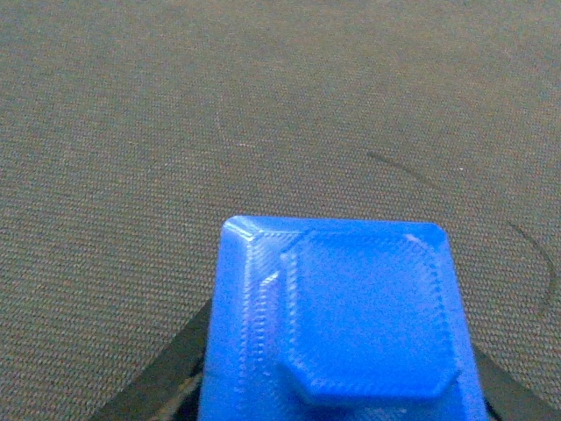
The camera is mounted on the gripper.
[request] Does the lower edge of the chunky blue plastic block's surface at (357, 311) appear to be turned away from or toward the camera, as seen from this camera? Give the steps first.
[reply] Normal (right, down, forward): [0.13, -0.54, -0.83]
Result: toward
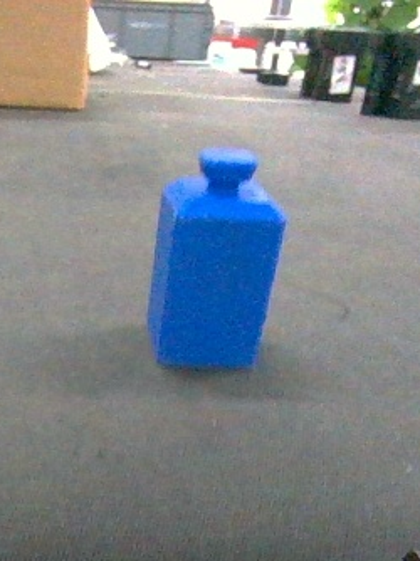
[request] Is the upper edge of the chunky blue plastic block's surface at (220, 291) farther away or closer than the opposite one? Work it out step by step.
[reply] Normal (right, down, forward): [0.18, 0.37, -0.91]
Result: closer
